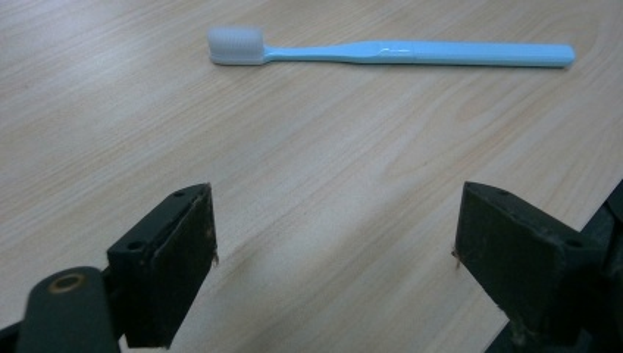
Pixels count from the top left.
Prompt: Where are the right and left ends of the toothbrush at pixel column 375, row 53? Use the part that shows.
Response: column 574, row 55 and column 209, row 51

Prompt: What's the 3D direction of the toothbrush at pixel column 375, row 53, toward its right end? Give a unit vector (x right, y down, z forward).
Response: x=1.00, y=0.00, z=0.02

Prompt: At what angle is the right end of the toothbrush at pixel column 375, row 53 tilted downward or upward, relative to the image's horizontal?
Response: downward by 1 degree

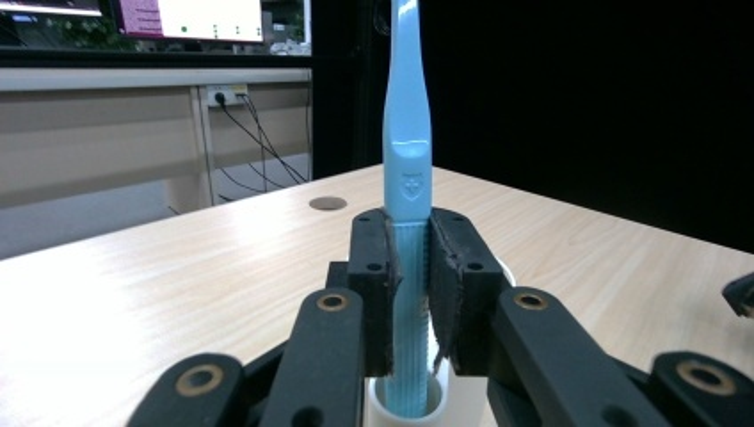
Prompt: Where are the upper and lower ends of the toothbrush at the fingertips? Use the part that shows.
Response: column 406, row 0 and column 412, row 417

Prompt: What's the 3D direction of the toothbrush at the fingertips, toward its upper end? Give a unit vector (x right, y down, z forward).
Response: x=-0.03, y=-0.99, z=-0.12

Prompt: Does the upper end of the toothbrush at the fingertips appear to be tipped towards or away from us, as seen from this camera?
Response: towards us

